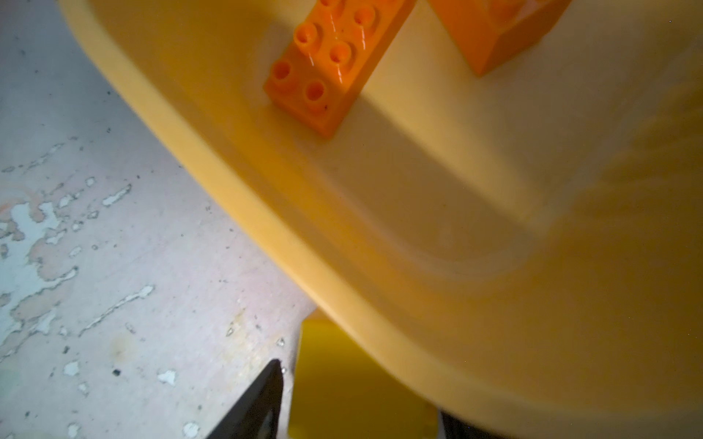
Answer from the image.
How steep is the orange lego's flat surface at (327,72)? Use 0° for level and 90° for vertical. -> 5°
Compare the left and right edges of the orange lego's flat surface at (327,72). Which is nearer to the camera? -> right
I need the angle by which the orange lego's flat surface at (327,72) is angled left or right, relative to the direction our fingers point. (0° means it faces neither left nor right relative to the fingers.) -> left by 4°
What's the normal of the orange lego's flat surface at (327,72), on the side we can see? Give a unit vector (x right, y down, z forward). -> [-0.08, -0.03, -1.00]
